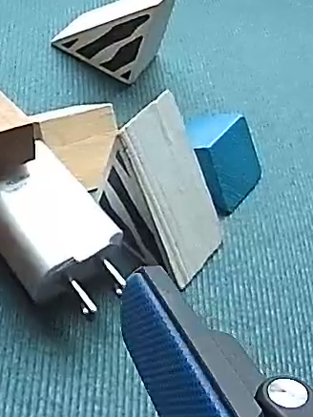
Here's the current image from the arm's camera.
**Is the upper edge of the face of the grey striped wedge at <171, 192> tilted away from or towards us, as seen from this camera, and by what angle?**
2 deg away.

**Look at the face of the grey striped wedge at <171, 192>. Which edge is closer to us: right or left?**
Left.

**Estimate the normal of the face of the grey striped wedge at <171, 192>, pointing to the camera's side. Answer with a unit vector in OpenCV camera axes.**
[0.76, 0.01, -0.65]

